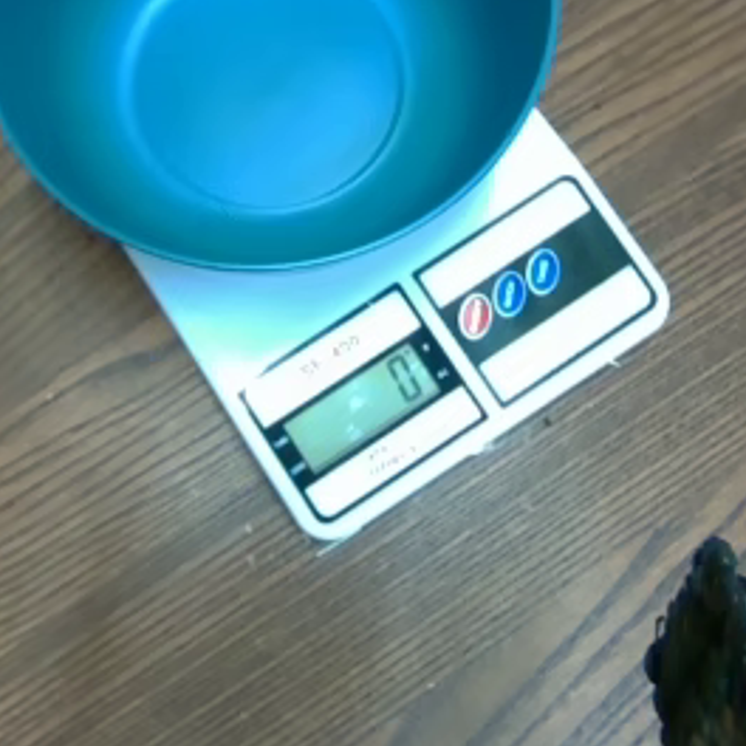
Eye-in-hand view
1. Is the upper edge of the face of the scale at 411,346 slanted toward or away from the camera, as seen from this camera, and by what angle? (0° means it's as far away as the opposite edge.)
5° away.
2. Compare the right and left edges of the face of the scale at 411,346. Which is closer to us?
Left.
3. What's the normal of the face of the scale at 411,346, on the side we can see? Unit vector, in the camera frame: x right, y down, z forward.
[0.11, -0.06, -0.99]
